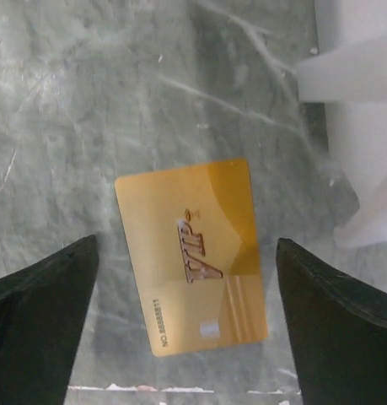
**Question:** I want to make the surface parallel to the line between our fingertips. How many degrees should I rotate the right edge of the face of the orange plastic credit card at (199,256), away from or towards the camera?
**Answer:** turn it 3° towards the camera

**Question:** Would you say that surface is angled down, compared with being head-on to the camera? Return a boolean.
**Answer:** true

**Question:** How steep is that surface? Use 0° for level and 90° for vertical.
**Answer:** 0°

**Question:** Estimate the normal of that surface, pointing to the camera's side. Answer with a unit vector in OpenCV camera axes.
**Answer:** (0.04, 0.27, -0.96)

